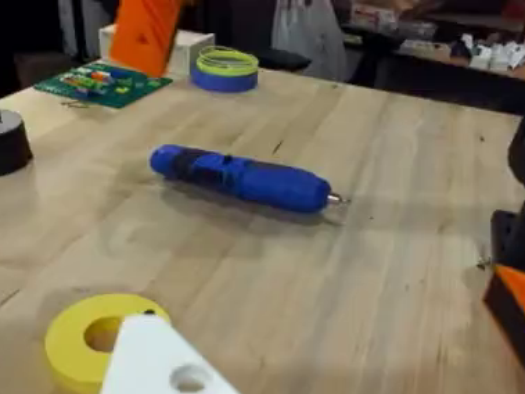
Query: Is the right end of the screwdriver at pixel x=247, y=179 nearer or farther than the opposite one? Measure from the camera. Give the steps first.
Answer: Ends: right x=342, y=201; left x=151, y=157
Axis, left to right (right, down, forward): x=0.93, y=0.22, z=-0.28
Result: nearer
